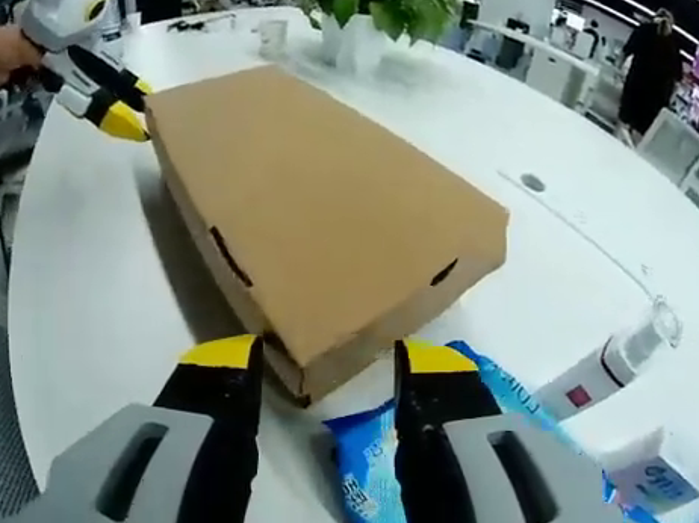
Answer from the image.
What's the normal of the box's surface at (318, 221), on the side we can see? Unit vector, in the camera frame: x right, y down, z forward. [0.11, -0.63, -0.77]
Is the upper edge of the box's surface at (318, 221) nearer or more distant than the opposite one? More distant.
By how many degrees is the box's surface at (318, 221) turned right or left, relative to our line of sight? Right by 3 degrees.
